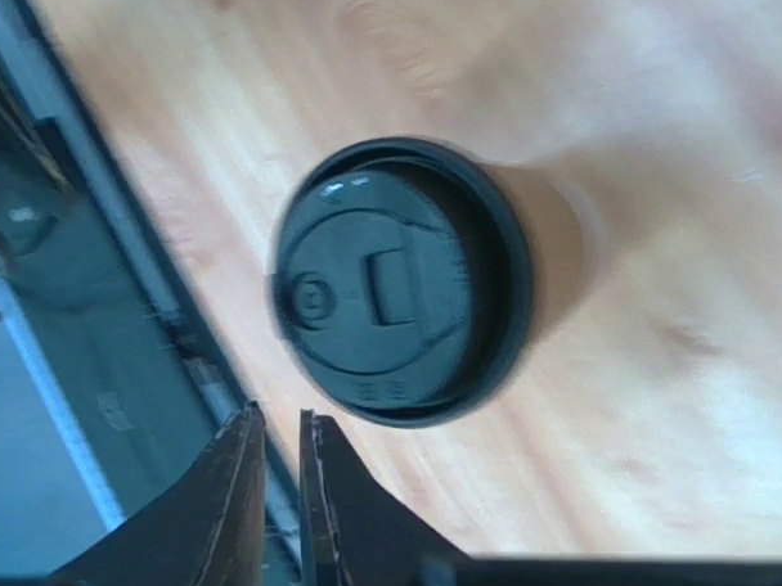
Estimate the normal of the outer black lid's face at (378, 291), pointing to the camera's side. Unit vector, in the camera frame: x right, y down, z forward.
[-0.50, 0.11, -0.86]
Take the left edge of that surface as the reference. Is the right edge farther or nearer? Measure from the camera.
nearer
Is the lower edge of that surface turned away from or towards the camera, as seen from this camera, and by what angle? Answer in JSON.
{"direction": "away", "degrees": 7}
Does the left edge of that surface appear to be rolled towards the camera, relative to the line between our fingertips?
no
